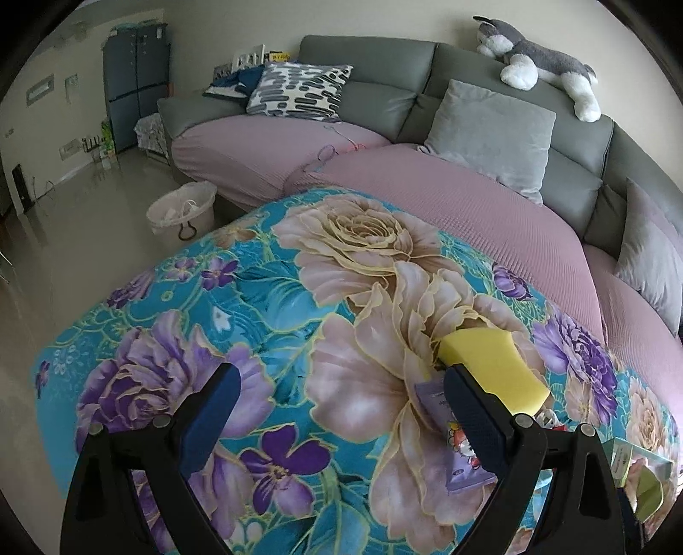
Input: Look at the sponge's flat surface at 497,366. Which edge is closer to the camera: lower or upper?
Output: the lower edge
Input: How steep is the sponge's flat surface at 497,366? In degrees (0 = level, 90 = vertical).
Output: 19 degrees
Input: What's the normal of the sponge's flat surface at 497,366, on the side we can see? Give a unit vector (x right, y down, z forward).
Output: [0.00, -0.88, -0.48]
